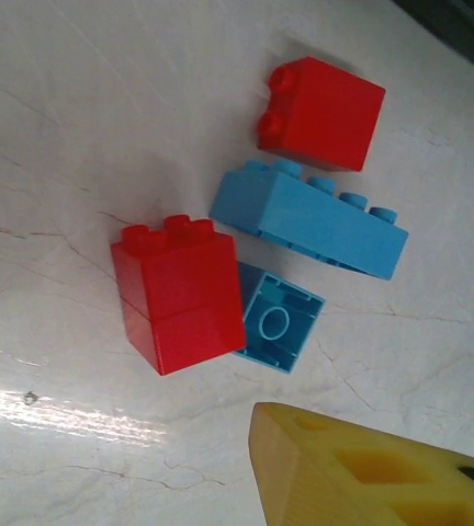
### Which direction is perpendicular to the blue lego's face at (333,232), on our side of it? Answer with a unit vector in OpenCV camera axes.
[0.54, 0.22, -0.82]

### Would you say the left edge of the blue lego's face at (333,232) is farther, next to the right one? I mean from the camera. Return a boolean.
false

